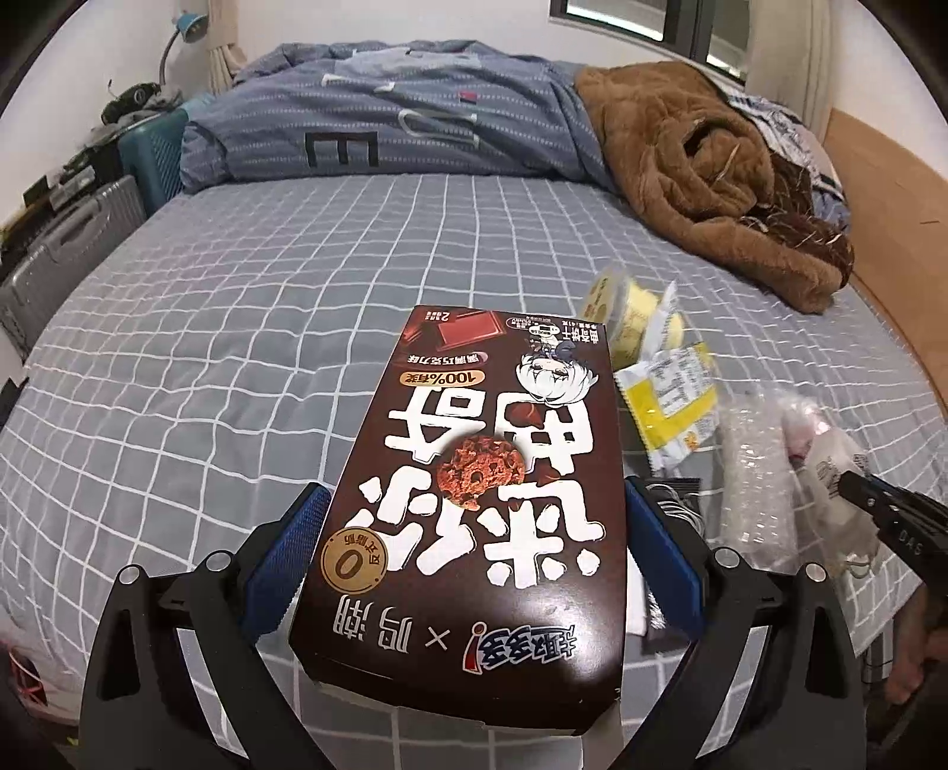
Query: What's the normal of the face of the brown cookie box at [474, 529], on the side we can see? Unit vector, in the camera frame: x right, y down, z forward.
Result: [-0.01, -0.70, -0.71]
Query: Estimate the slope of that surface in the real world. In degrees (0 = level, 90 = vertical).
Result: 6 deg
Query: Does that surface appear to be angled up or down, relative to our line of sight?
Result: Up
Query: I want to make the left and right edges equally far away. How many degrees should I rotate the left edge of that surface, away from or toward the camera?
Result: 0 deg
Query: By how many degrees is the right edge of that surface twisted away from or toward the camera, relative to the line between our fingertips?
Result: 2 deg toward the camera
